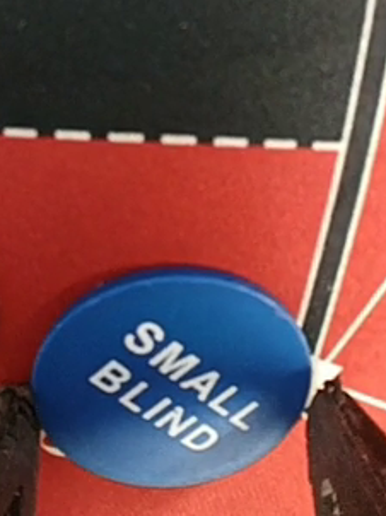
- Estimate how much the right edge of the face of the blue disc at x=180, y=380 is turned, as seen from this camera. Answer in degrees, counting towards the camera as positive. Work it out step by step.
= Normal (right, down, forward): [0.09, 0.42, -0.91]
Result: -5
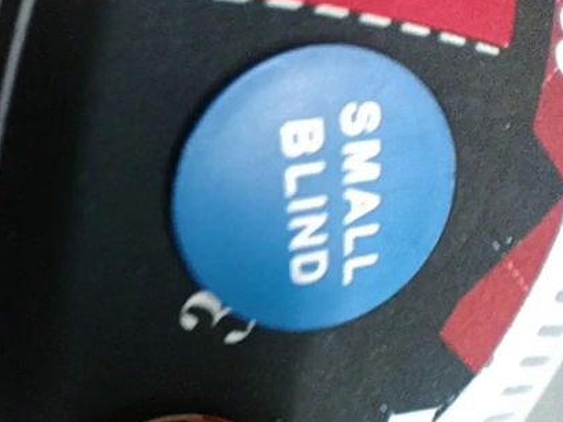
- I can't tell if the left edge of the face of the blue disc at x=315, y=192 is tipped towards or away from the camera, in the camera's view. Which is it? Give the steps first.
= Normal (right, down, forward): [0.26, 0.36, -0.90]
Result: towards the camera
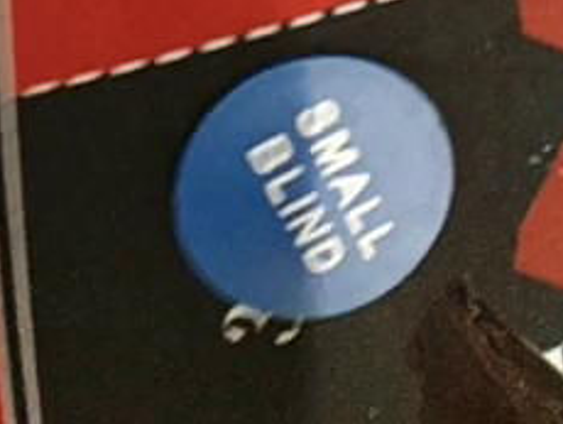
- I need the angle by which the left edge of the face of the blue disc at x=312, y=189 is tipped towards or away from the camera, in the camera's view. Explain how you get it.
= Normal (right, down, forward): [0.15, 0.39, -0.91]
Result: 11° towards the camera
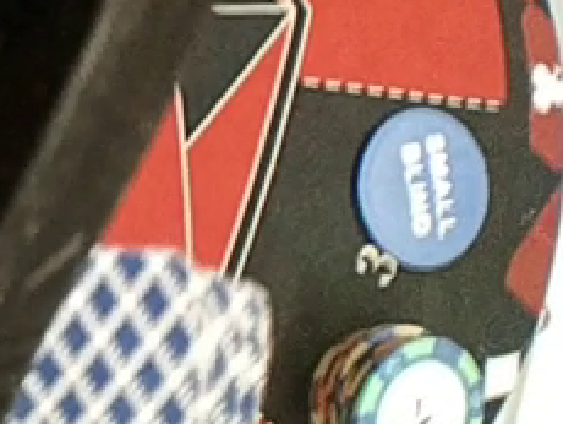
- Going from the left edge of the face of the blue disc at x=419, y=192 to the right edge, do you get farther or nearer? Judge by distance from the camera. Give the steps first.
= Normal (right, down, forward): [0.31, -0.11, -0.95]
Result: farther
